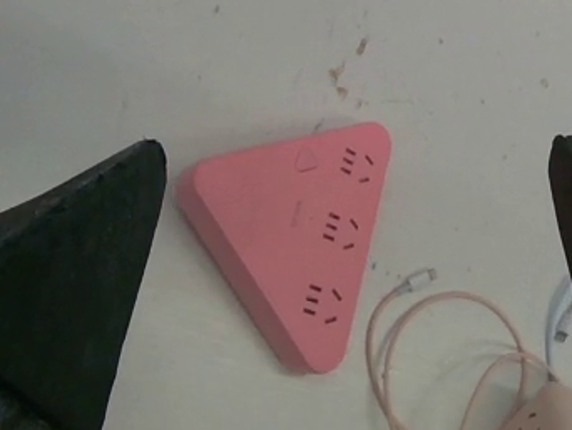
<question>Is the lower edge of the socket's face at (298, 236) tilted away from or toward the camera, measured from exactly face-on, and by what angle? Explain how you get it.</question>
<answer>Normal (right, down, forward): (0.42, -0.14, -0.90)
Result: toward by 7°</answer>
